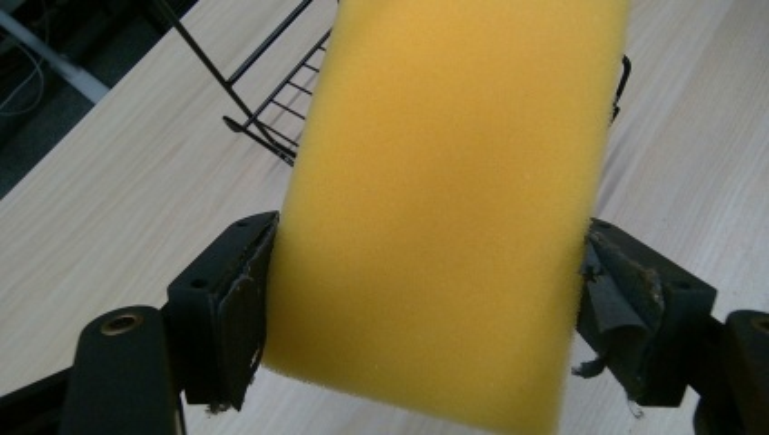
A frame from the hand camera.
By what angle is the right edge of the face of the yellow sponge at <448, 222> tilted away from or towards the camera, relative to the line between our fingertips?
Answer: Towards by 5 degrees.
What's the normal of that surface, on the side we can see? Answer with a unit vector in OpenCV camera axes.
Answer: [-0.08, -0.08, -0.99]
